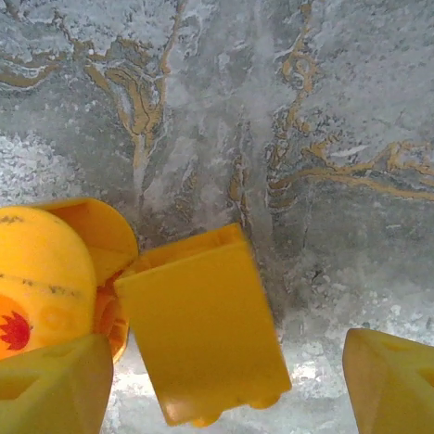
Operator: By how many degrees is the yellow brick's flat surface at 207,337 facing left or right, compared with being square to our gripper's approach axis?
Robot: Left by 1 degree.
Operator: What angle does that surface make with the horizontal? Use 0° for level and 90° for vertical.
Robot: 5 degrees.
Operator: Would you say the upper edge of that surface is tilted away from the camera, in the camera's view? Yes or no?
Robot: No.
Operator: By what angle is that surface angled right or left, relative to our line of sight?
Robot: Left by 4 degrees.
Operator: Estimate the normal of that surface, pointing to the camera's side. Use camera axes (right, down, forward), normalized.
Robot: [-0.04, 0.13, -0.99]
